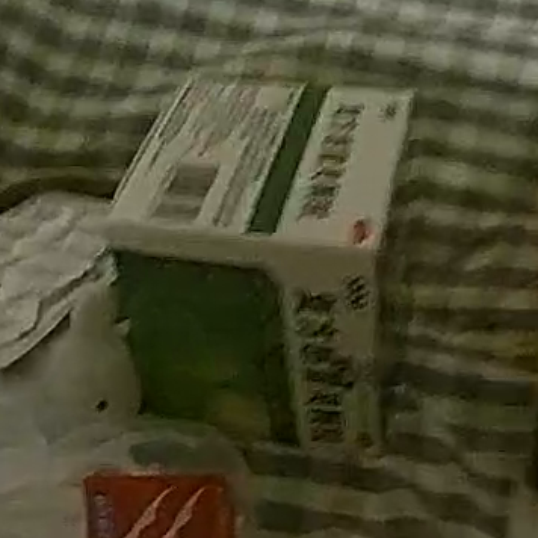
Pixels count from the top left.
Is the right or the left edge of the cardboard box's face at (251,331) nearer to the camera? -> right
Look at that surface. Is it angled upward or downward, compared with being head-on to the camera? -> down
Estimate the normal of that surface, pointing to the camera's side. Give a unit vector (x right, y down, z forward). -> x=-0.25, y=0.66, z=-0.70
